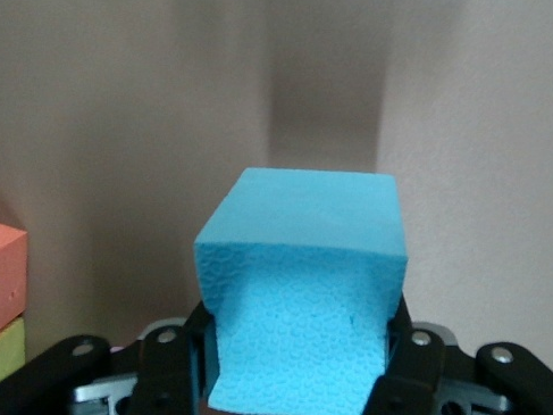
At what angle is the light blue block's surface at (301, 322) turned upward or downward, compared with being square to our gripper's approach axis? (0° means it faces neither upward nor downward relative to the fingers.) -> 10 deg down
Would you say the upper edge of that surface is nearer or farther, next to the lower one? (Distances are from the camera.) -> nearer
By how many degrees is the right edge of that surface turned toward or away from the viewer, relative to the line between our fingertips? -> 3 deg toward
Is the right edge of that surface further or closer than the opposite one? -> closer
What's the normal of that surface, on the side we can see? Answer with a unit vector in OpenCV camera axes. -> x=-0.18, y=0.38, z=-0.91
